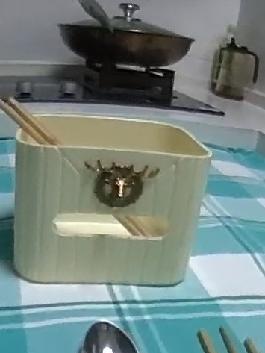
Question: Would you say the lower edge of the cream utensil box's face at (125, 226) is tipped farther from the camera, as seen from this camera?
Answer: yes

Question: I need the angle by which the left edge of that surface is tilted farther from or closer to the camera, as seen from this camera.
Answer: closer to the camera by 10°

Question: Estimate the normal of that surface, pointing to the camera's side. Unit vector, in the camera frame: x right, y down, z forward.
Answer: [0.17, 0.34, -0.93]

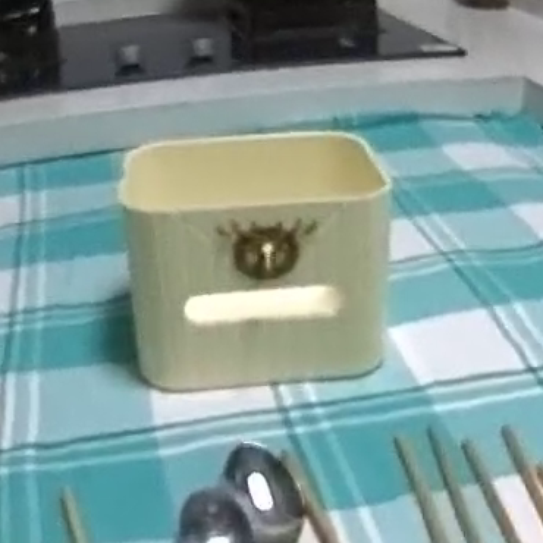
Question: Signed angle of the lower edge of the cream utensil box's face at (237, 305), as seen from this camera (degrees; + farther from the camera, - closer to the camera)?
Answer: 29

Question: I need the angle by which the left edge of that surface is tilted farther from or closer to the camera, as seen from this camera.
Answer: closer to the camera by 5°

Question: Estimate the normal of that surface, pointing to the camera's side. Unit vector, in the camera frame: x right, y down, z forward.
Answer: [0.11, 0.44, -0.89]

